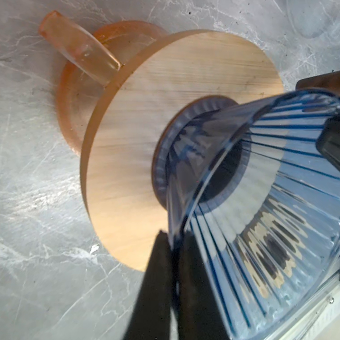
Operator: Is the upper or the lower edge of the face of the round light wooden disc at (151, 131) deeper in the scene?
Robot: The lower edge.
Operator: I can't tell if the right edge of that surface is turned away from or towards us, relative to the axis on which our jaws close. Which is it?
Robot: Away from us.
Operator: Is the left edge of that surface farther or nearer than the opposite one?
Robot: Nearer.
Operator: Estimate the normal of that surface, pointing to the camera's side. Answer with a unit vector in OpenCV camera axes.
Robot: x=0.47, y=0.42, z=-0.77
